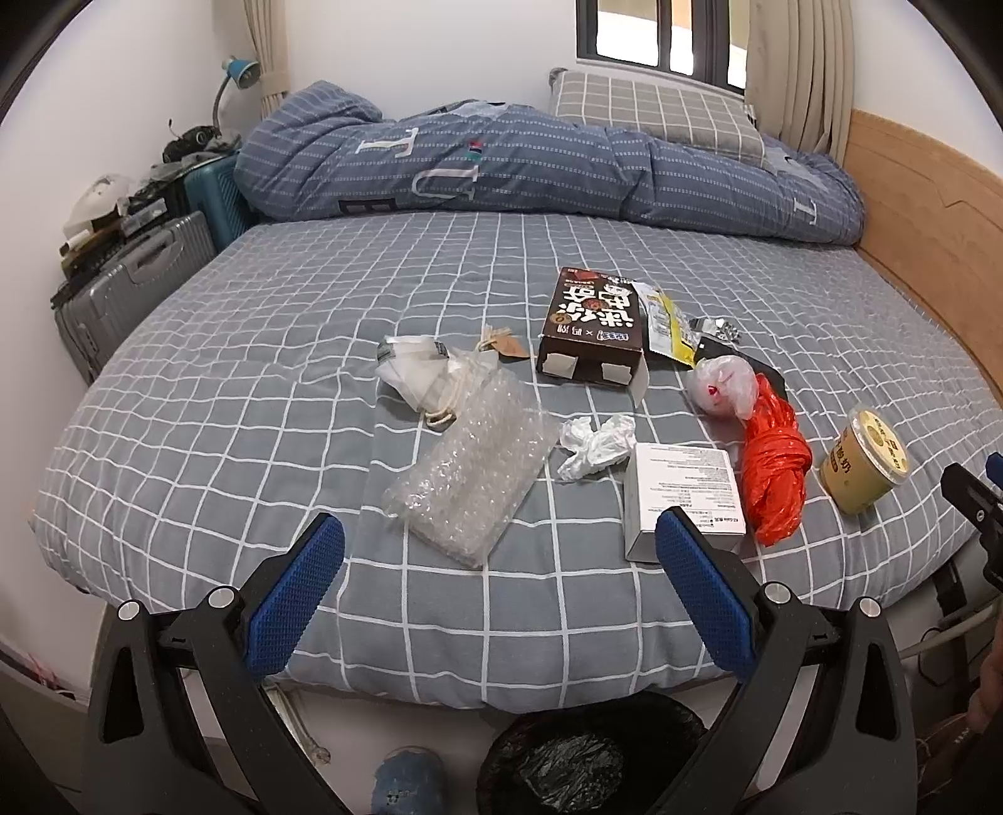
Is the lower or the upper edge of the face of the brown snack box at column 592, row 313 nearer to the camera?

Lower.

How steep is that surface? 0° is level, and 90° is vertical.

3 degrees.

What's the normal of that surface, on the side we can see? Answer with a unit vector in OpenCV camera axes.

[-0.01, -0.70, -0.72]

